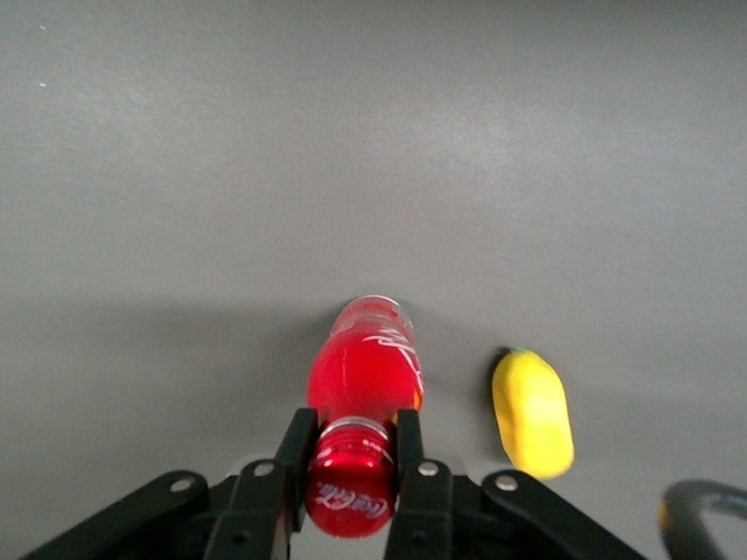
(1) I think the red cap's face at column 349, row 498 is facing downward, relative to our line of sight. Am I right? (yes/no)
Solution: yes
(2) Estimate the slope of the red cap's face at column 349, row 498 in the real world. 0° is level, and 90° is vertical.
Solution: 3°
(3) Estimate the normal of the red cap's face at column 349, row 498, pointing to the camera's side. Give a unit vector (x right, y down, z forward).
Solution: (0.02, 0.09, -1.00)
